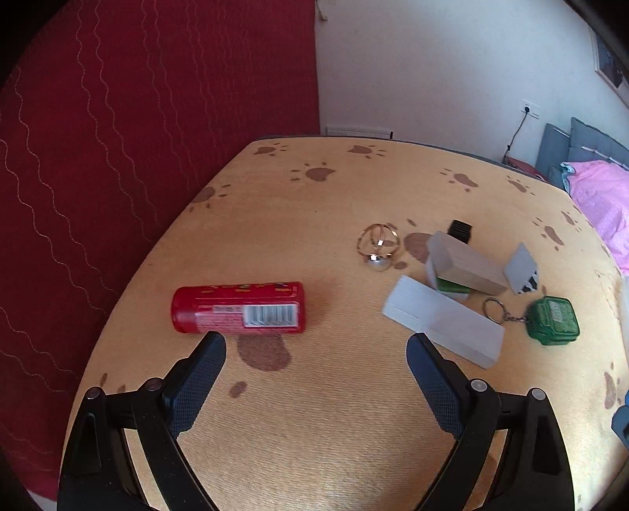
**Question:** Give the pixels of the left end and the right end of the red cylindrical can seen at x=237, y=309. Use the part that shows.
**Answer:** x=171, y=309 and x=304, y=307

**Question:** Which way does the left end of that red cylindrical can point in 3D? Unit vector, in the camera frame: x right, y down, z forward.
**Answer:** x=-1.00, y=0.05, z=-0.01

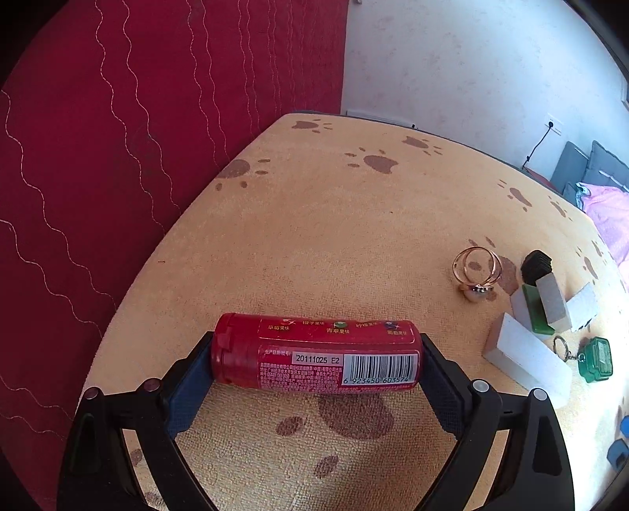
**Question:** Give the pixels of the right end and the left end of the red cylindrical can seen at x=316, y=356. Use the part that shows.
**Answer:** x=422, y=357 and x=211, y=345

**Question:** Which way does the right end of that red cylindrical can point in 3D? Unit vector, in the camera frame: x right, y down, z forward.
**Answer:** x=1.00, y=0.07, z=0.01

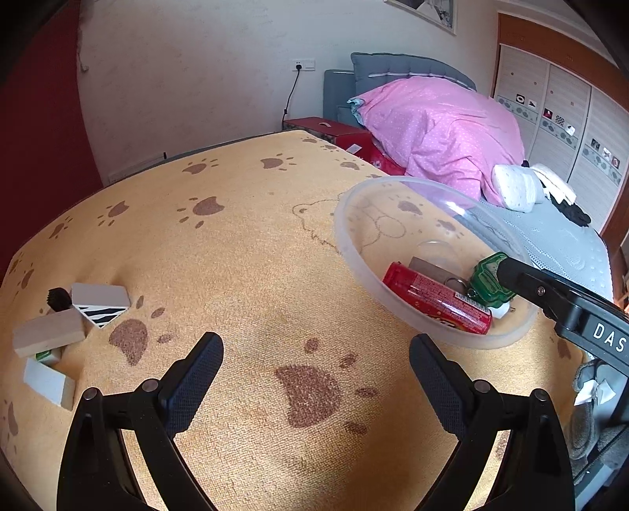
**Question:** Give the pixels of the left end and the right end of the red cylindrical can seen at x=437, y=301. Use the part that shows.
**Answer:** x=386, y=273 and x=488, y=330

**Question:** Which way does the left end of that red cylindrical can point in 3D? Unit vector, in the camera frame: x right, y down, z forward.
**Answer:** x=-0.80, y=-0.43, z=0.41

